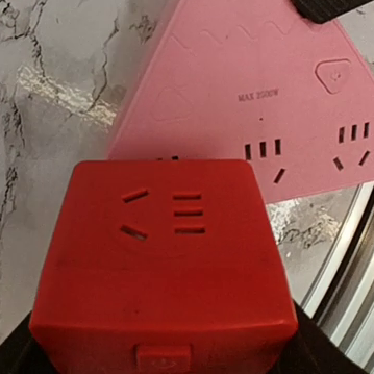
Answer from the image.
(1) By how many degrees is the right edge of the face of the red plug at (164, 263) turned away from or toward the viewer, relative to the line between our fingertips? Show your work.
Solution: Normal (right, down, forward): x=0.04, y=-0.76, z=-0.65
Line between the fingertips: x=1.00, y=-0.02, z=0.06
Result: 1° away.
